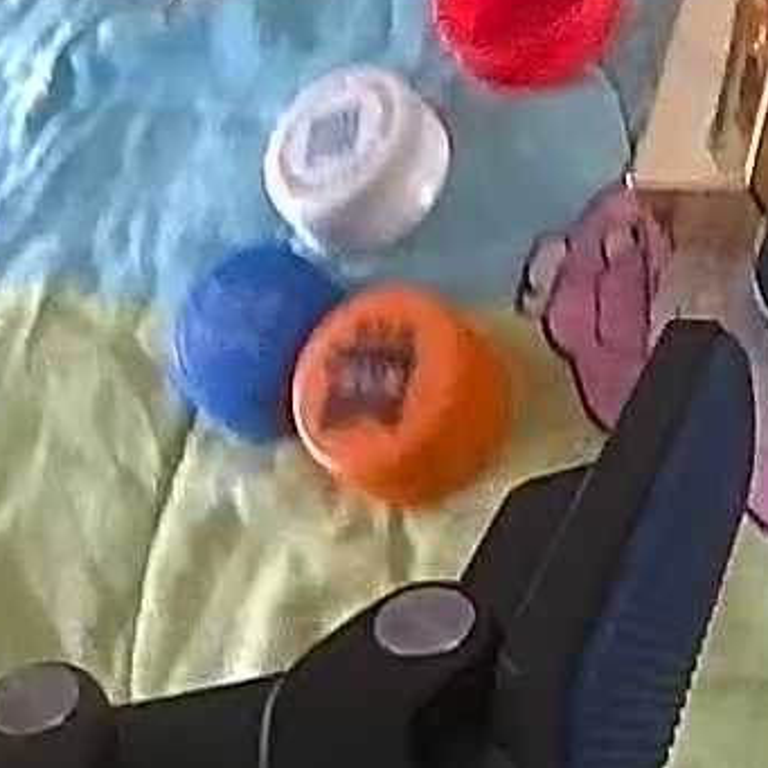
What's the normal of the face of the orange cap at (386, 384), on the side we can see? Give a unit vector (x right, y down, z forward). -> (-0.52, -0.42, -0.74)
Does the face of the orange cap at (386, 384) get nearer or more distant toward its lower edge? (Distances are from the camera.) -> Nearer.
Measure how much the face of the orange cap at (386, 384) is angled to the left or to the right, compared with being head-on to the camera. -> 35 degrees left.
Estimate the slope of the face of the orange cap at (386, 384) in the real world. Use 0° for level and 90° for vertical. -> 2 degrees.
